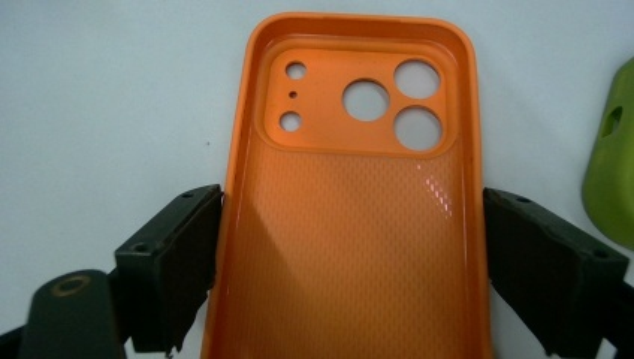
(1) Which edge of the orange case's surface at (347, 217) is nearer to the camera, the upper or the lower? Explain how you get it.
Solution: Normal (right, down, forward): (-0.04, -0.26, -0.96)
Result: Lower
